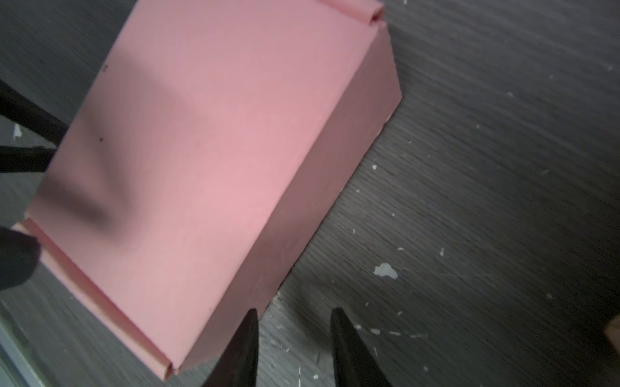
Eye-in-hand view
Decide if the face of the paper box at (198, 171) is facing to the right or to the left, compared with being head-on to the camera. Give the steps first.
Normal (right, down, forward): x=-0.14, y=-0.08, z=-0.99
Result: left
